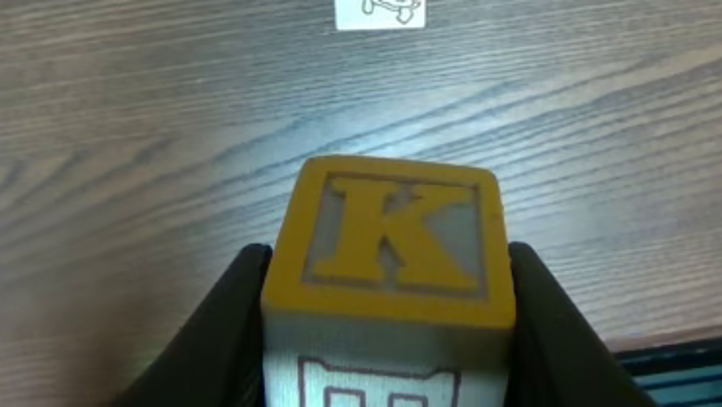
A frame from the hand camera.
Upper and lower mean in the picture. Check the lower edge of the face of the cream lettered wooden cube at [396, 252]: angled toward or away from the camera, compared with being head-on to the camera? toward the camera
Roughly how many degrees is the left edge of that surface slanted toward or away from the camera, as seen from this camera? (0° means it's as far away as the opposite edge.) 3 degrees toward the camera
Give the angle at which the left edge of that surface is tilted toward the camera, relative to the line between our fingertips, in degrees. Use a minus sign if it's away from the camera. 0
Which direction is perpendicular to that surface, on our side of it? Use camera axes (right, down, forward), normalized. (0.01, -0.70, -0.72)
